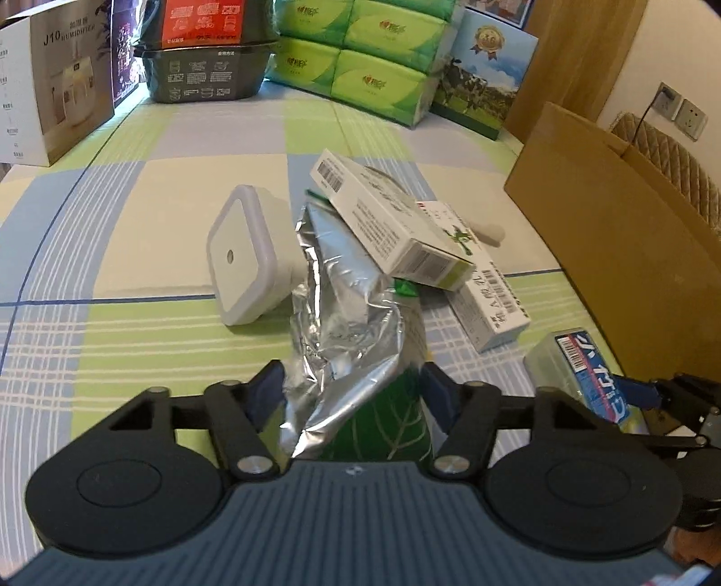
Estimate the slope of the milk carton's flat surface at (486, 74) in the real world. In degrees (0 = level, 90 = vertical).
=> 89°
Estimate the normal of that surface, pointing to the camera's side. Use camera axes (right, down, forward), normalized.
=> (-0.39, 0.64, -0.66)
